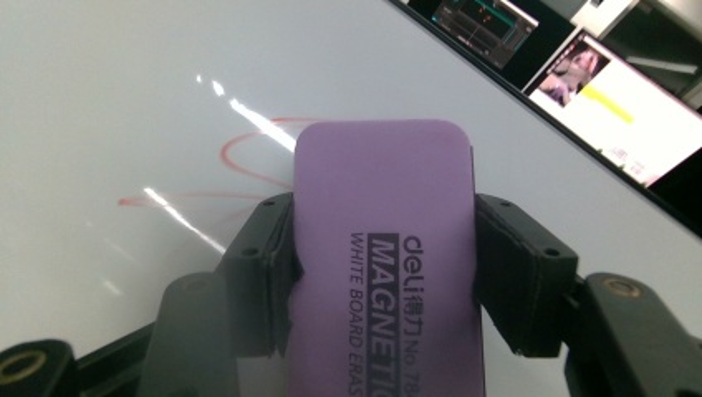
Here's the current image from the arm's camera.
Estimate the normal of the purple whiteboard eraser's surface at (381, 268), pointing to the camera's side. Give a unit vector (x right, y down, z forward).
(-0.06, -0.08, -0.99)
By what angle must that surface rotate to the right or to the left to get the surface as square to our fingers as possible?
turn it to the right by 4°
